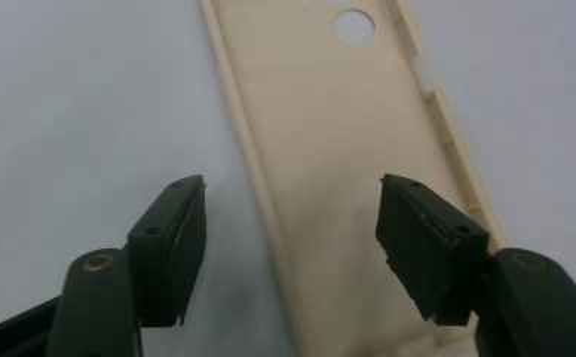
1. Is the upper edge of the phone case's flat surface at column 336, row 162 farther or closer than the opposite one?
Farther
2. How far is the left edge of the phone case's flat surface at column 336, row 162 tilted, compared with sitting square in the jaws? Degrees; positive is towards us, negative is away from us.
5
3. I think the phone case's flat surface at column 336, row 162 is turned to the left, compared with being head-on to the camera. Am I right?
No
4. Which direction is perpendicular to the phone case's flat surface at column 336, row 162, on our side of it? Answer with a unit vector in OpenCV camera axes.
[0.17, -0.21, -0.96]
